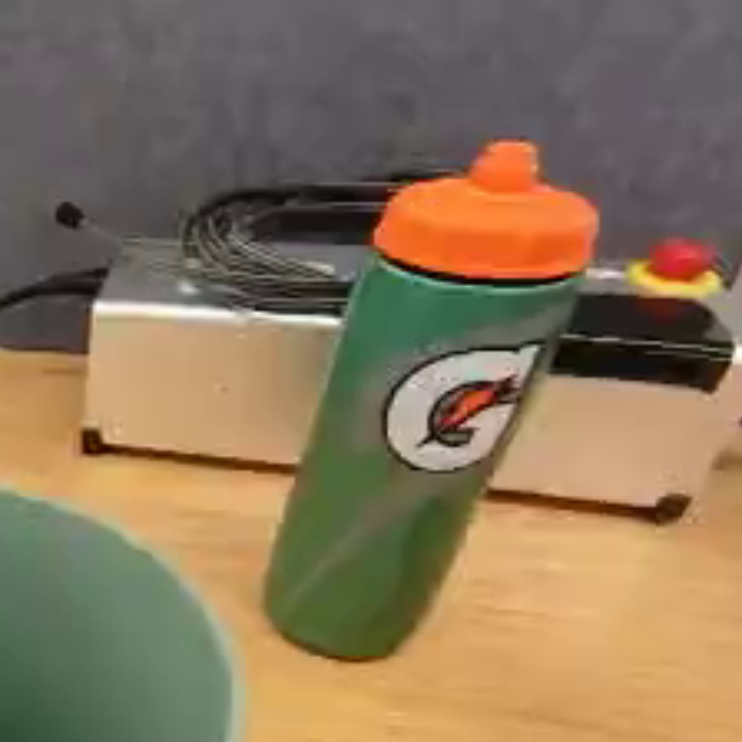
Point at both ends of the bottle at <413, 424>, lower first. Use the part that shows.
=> <324, 654> and <516, 143>
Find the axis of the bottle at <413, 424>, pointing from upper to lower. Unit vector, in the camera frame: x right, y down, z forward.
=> [-0.20, 0.90, 0.39]
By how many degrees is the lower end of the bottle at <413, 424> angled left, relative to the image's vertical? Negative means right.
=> 21
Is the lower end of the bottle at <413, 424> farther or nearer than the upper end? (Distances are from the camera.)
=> Farther.
